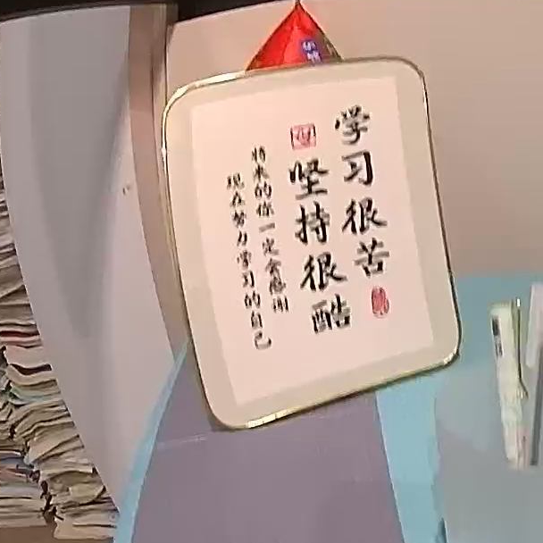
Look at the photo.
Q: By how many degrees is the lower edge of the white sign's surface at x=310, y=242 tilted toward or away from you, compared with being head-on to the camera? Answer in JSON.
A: {"direction": "toward", "degrees": 8}
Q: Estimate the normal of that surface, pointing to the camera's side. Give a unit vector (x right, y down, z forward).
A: (0.06, -0.09, -0.99)
